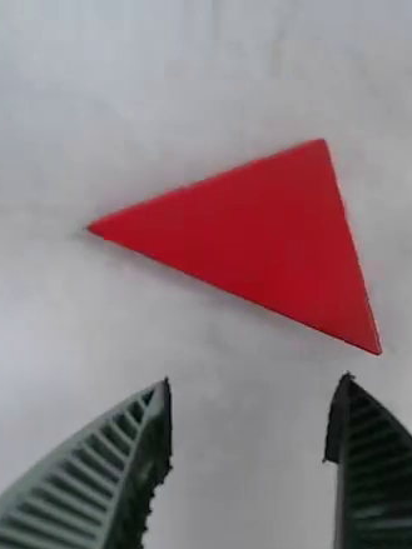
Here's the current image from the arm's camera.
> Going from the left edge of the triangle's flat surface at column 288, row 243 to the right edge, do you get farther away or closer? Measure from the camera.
Farther away
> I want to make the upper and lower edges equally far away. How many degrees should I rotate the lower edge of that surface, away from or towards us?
Turn it towards us by 9 deg
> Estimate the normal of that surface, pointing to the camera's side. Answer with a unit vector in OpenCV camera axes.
x=0.12, y=0.20, z=-0.97
